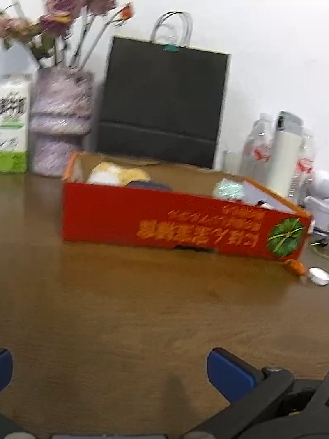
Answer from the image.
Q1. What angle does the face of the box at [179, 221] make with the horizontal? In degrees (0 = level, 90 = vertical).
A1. 86°.

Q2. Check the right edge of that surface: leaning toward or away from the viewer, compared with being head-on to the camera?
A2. Away.

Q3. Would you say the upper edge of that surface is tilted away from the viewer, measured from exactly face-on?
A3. Nope.

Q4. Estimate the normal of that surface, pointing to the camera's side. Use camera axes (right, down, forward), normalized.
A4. [0.19, 0.40, -0.89]

